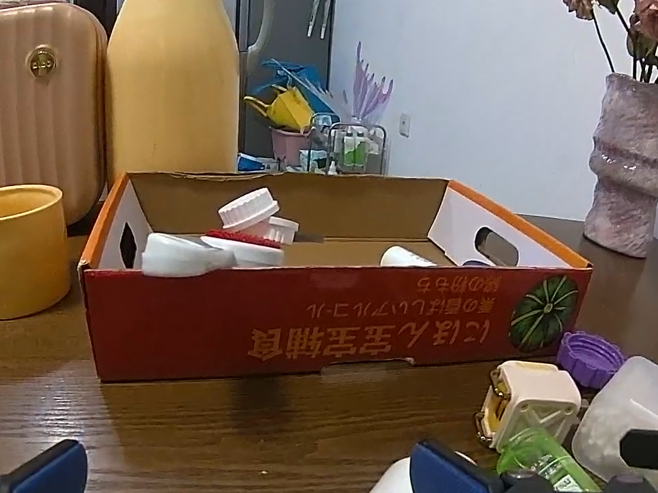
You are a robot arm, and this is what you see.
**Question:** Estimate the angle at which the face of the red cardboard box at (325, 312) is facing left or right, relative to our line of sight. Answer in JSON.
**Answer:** {"direction": "right", "degrees": 17}

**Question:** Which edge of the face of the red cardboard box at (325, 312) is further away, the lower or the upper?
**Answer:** The lower edge.

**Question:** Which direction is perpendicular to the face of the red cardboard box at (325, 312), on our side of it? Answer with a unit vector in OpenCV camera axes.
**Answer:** (0.26, 0.42, -0.87)

